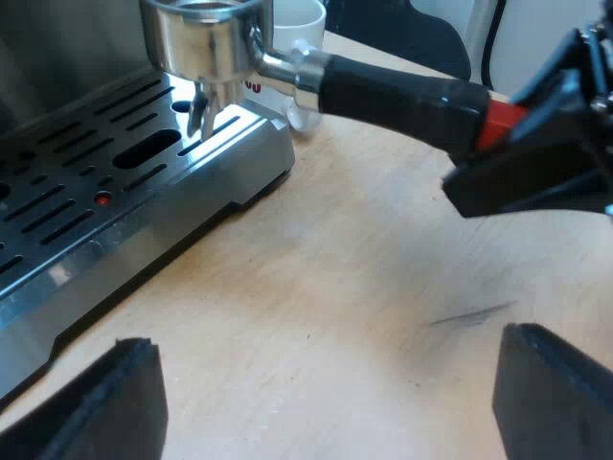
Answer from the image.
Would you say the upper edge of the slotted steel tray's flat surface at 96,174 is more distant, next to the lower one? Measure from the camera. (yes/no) yes
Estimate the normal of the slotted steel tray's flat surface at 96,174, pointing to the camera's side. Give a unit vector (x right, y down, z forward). (0.09, -0.73, -0.68)
